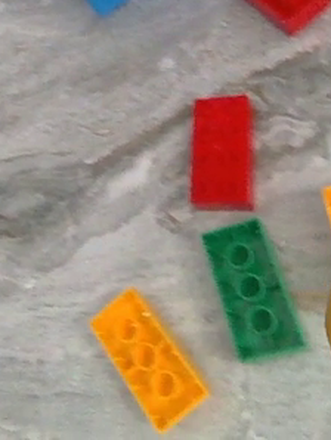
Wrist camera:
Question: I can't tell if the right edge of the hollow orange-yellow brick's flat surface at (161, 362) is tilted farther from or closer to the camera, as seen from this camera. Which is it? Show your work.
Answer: Normal (right, down, forward): [-0.27, -0.27, -0.93]
Result: closer to the camera

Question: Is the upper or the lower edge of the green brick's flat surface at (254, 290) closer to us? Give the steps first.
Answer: Normal (right, down, forward): [-0.27, -0.26, -0.93]
Result: the lower edge

